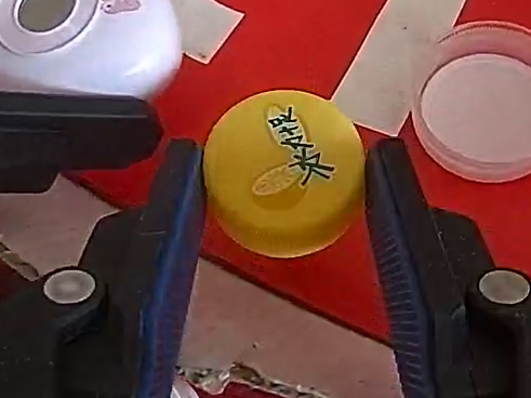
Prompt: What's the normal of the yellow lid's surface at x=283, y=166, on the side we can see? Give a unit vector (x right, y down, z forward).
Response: [-0.12, -0.30, -0.95]

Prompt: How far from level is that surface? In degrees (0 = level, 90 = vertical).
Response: 3°

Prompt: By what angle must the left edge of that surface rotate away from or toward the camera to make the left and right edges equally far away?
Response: turn it 6° toward the camera

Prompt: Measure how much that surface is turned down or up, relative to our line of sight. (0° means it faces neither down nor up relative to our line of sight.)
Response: 20° up

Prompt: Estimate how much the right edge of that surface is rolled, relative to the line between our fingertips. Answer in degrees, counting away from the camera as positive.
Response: -6

